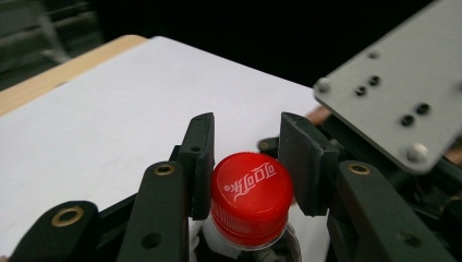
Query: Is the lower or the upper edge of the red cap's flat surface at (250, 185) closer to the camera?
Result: Lower.
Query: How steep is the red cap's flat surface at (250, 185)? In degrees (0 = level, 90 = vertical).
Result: 7°.
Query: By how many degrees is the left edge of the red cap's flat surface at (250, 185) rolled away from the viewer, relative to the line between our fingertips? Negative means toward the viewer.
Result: -2
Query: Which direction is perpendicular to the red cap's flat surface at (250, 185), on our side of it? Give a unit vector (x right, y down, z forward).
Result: (0.04, -0.77, -0.64)
